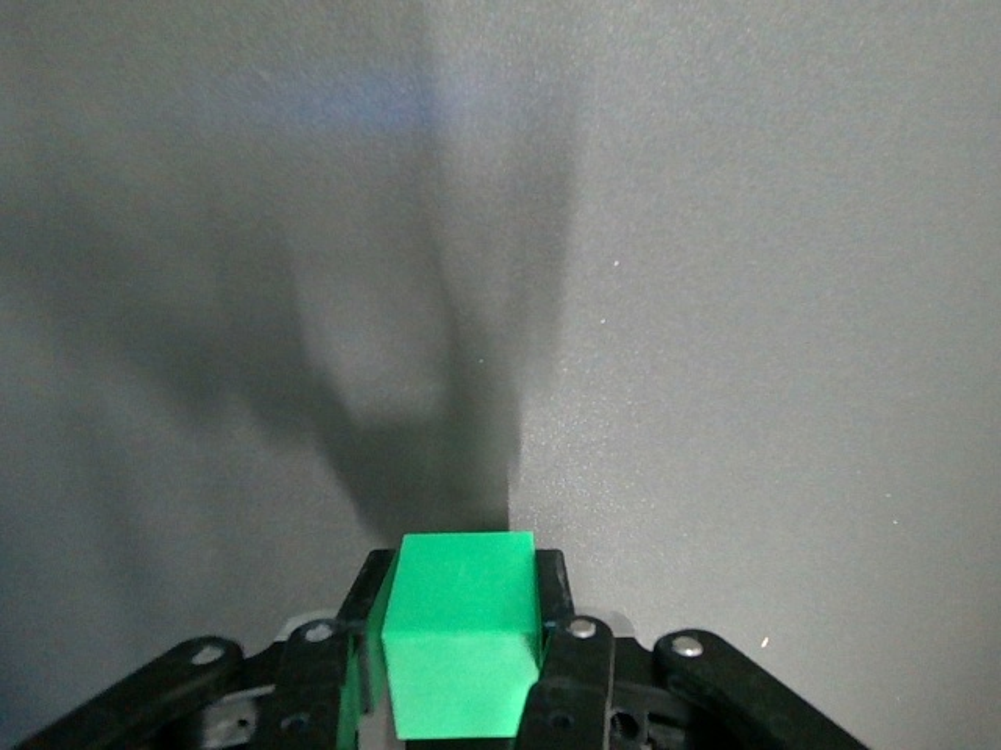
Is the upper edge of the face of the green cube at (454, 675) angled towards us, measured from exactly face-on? Yes.
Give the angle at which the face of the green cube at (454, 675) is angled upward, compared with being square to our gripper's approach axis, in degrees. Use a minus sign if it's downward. -17
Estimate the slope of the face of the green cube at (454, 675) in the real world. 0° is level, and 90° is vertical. 4°.
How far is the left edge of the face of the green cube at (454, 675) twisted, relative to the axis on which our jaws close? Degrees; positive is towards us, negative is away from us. 2
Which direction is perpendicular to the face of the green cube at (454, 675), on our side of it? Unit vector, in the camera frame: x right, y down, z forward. [0.03, 0.37, -0.93]
